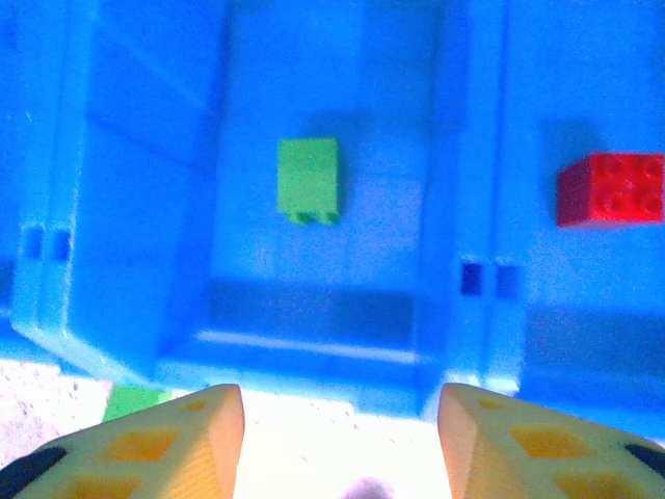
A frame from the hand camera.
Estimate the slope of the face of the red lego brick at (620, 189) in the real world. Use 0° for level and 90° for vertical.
4°
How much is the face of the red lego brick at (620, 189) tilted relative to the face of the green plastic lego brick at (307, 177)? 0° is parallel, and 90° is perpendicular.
3°
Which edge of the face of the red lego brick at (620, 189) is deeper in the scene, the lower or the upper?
upper
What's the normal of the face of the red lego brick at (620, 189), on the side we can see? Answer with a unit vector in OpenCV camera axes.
x=-0.18, y=-0.07, z=-0.98
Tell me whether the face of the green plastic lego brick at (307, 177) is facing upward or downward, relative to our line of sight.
up
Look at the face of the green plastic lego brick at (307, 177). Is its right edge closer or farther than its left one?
closer
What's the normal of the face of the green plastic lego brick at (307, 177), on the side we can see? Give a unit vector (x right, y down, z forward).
x=-0.12, y=-0.08, z=-0.99
